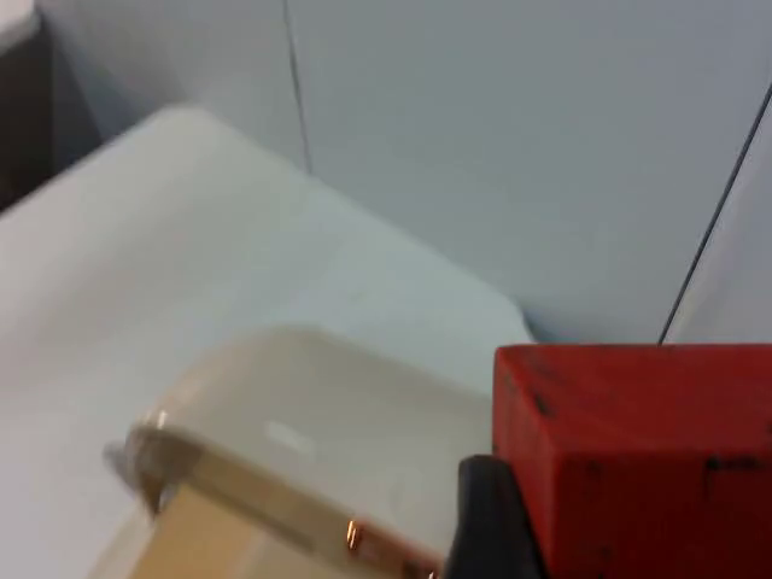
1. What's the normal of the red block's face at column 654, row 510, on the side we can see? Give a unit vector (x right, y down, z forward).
x=-0.05, y=0.09, z=-0.99
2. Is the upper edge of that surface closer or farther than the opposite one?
closer
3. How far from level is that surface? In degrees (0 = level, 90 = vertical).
44°
